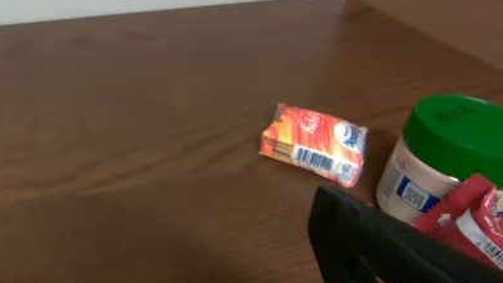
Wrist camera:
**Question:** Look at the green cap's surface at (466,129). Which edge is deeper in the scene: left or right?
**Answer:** The right edge.

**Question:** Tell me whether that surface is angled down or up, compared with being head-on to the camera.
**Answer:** Up.

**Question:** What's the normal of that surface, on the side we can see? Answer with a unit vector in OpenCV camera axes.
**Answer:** (0.14, -0.77, -0.62)

